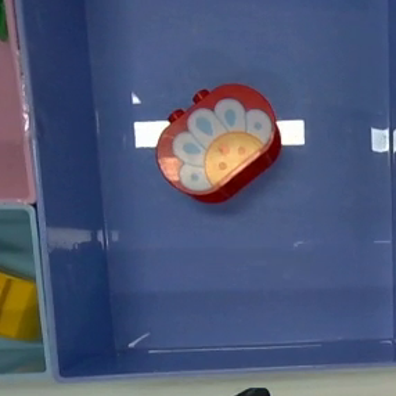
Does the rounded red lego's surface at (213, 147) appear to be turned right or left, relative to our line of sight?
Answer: left
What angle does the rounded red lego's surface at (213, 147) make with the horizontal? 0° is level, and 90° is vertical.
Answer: 2 degrees
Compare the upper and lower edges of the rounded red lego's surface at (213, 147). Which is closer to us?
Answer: lower
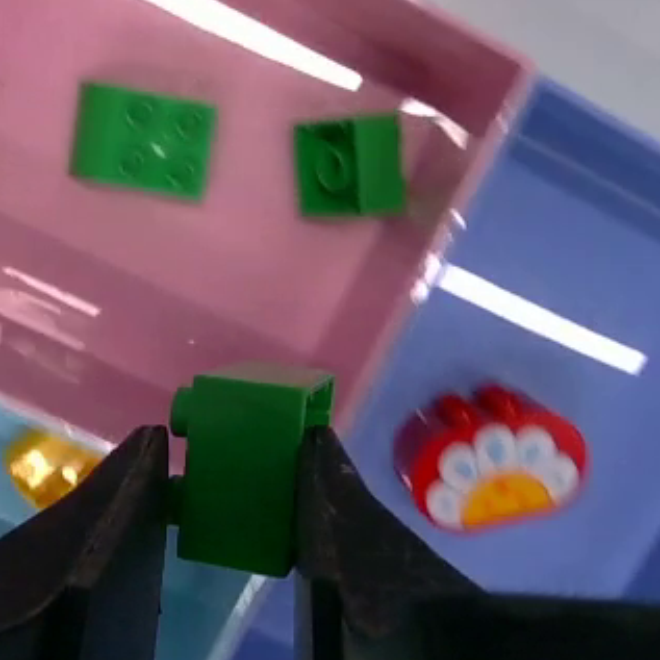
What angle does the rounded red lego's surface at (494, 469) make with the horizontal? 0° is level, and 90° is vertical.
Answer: 1 degree
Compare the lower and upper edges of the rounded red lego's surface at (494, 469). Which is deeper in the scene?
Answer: lower
